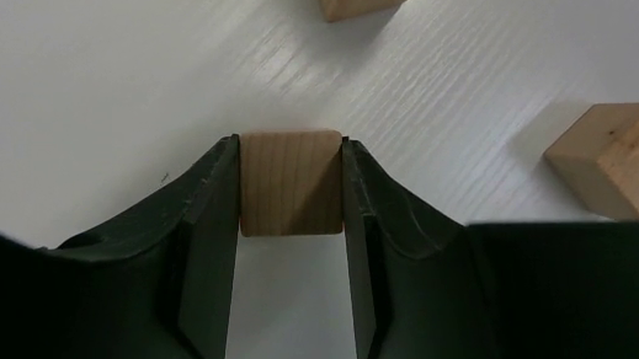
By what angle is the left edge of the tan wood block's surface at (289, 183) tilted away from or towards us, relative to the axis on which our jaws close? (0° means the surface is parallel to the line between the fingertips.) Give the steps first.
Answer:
Normal (right, down, forward): x=0.04, y=0.14, z=-0.99
Line between the fingertips: x=1.00, y=-0.01, z=0.01
Result: Towards by 1 degree
